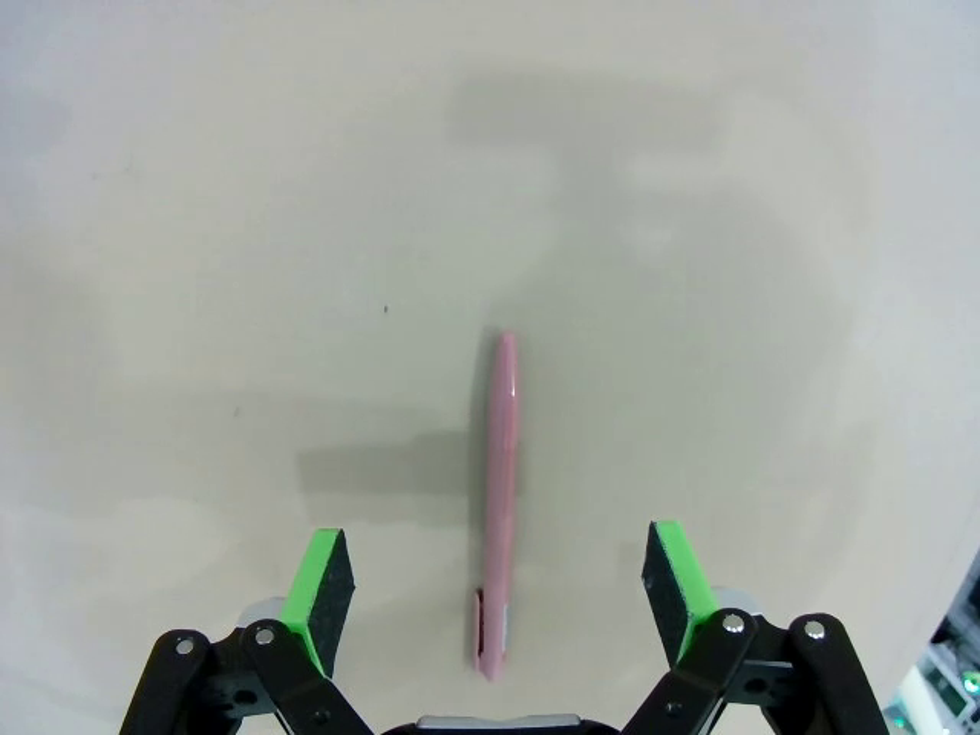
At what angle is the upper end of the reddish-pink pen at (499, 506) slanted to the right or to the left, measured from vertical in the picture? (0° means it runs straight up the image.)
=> Right by 3 degrees
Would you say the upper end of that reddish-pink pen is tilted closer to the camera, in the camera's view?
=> Yes
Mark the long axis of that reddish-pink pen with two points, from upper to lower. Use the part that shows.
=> (507, 332) and (489, 679)
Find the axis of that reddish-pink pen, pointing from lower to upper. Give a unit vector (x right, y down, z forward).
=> (0.04, -0.96, -0.28)
